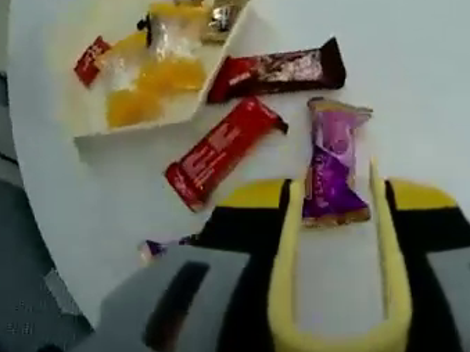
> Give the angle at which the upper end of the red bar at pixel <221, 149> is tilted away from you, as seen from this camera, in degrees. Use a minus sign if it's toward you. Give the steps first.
Ends: upper <267, 103>; lower <176, 195>
Axis, lower to upper (right, down, forward): (0.69, -0.71, -0.13)
Result: -6
